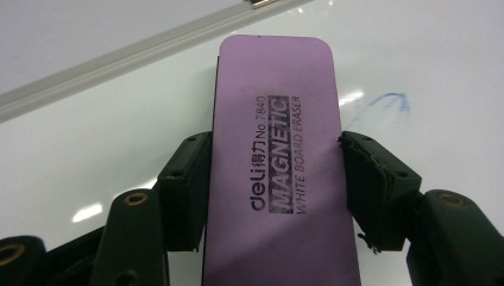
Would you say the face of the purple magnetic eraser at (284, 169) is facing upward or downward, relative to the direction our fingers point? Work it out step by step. Normal (right, down, forward): x=0.04, y=-0.36, z=-0.93
Fingers: x=0.00, y=-0.32, z=0.95
Result: up
